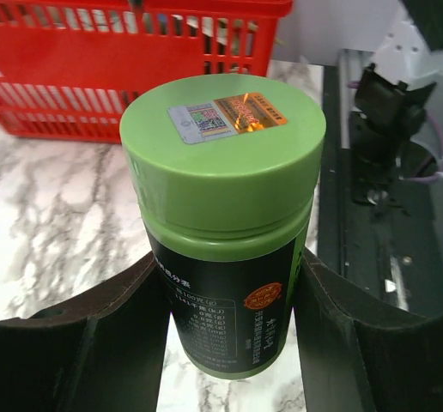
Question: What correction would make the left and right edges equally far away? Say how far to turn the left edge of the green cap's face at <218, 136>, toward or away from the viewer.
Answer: turn it toward the viewer by 4 deg

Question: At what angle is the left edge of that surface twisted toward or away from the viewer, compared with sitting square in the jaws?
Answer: toward by 1 deg

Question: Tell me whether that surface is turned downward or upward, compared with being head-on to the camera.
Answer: up

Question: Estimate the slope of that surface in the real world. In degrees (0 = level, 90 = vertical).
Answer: 9 deg

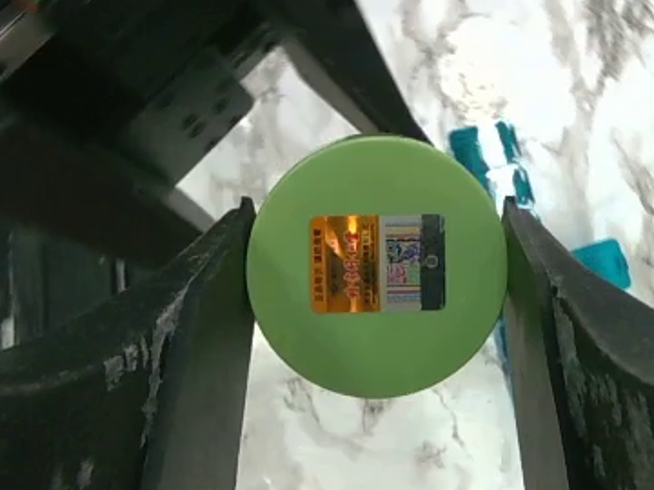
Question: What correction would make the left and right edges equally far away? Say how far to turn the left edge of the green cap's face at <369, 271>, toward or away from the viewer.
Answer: 0 deg

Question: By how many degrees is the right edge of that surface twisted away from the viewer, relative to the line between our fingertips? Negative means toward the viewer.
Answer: 4

